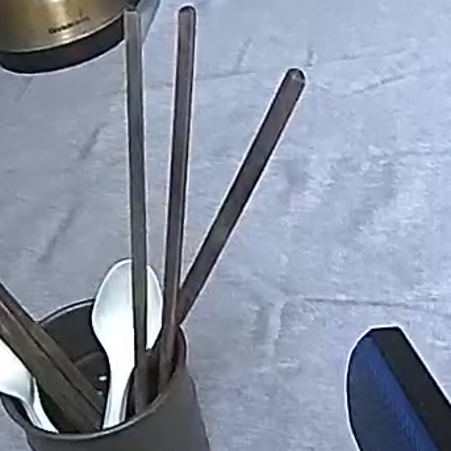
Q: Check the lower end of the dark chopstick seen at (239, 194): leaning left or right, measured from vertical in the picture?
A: Left.
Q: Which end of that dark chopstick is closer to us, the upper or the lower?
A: Upper.
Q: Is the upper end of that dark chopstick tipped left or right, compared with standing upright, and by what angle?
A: 33 degrees right.
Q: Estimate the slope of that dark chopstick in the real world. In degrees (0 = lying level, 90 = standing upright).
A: 57 degrees.
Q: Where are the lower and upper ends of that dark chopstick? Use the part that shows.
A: (175, 317) and (300, 69)
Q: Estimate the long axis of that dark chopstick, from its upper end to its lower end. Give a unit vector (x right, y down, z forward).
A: [-0.40, 0.77, 0.49]
